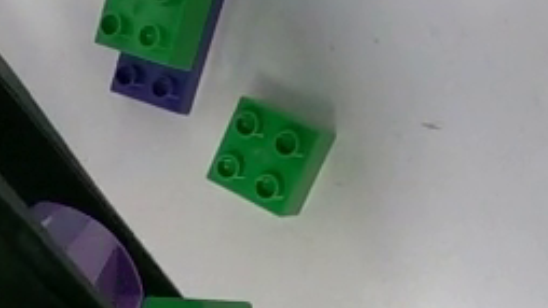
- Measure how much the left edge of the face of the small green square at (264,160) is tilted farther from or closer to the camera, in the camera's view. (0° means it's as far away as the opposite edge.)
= Farther by 23 degrees
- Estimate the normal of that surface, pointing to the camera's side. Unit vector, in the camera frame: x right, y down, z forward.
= [-0.37, -0.05, -0.93]
